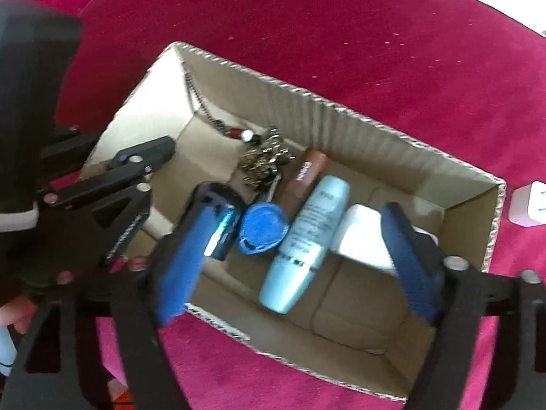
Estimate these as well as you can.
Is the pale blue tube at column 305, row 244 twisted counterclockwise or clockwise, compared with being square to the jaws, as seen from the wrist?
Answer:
Clockwise.
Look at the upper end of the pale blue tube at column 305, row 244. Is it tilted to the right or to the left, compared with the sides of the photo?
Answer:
To the right.
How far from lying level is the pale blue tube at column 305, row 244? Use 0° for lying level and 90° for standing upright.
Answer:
2°.
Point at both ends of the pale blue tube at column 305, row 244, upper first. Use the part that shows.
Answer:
column 337, row 177 and column 271, row 311
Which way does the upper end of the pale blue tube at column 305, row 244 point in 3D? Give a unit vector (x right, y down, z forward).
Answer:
x=0.46, y=-0.88, z=0.13
